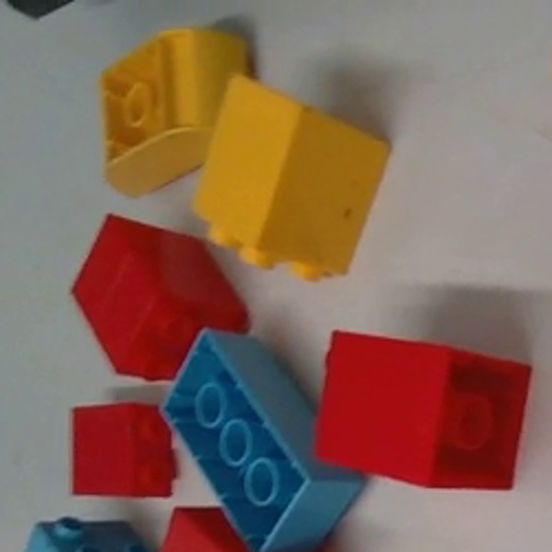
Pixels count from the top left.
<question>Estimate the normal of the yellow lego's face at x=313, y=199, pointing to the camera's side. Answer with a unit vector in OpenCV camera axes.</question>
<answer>x=0.52, y=0.33, z=-0.79</answer>
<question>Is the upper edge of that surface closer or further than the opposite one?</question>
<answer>closer</answer>
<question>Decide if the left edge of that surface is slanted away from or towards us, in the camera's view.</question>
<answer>towards</answer>
